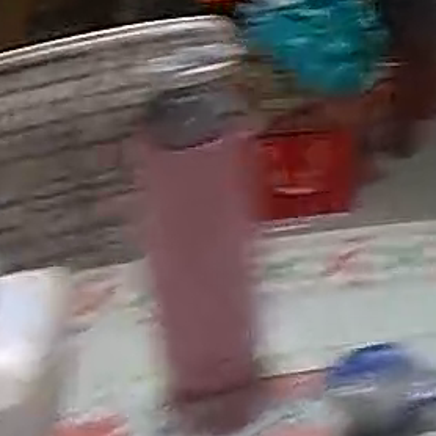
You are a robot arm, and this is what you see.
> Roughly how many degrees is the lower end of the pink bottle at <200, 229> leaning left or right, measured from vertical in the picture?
4° right
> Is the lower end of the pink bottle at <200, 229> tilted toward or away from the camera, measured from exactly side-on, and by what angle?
20° away from the camera
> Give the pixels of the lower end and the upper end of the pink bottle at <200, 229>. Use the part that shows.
<219, 398> and <194, 60>
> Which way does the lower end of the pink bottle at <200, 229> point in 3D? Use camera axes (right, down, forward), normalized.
(0.11, 0.94, 0.33)
